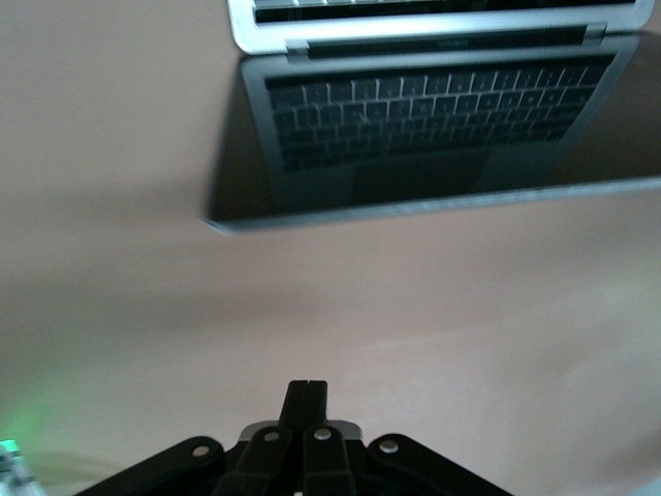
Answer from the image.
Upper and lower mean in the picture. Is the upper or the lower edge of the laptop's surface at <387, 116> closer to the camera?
lower
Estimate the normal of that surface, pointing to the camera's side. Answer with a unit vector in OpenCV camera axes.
(-0.01, -0.78, -0.62)
